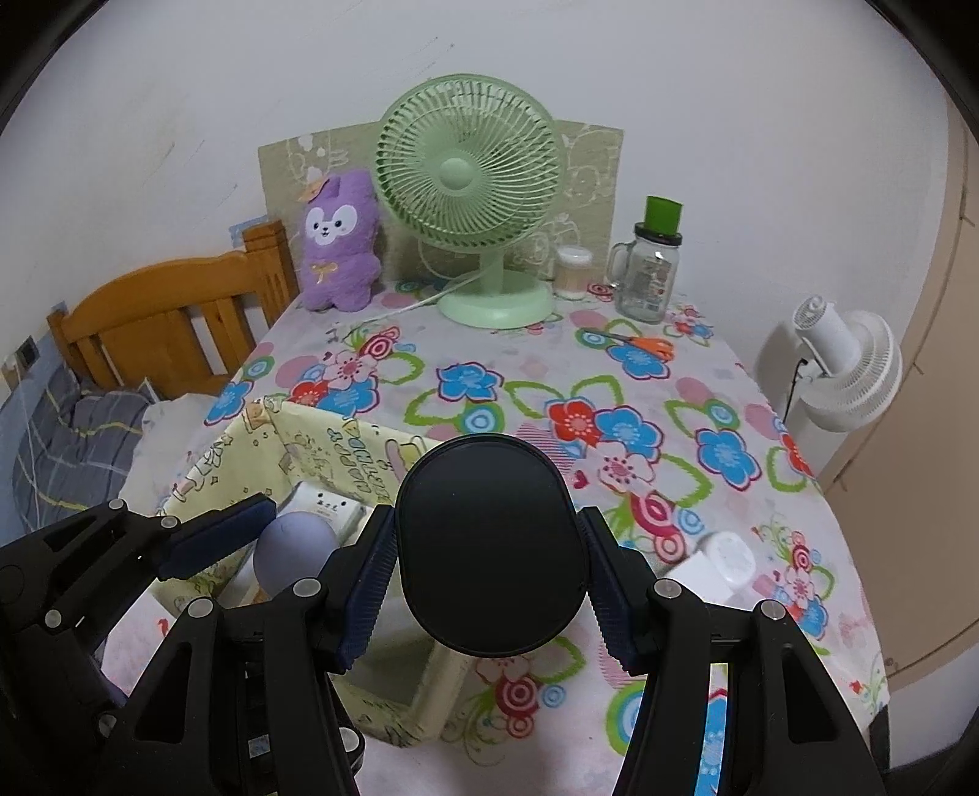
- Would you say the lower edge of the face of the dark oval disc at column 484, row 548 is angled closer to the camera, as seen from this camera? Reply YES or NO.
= YES
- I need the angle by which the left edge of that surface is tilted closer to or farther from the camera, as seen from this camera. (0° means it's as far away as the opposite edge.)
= 5 degrees farther.
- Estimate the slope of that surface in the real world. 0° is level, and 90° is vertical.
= 8 degrees.
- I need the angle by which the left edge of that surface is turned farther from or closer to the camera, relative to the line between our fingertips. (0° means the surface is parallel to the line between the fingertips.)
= 5 degrees farther.
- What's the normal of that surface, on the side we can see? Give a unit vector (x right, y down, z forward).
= [-0.08, -0.68, -0.73]
